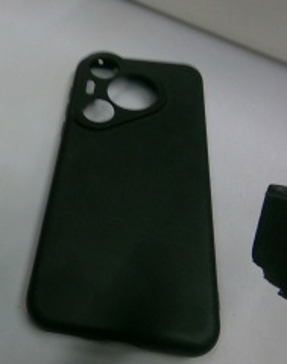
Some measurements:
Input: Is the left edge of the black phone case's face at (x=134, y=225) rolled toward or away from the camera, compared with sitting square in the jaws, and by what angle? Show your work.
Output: Normal (right, down, forward): [0.19, -0.50, -0.84]
Line between the fingertips: [0.97, 0.00, 0.24]
Result: 1 degree away
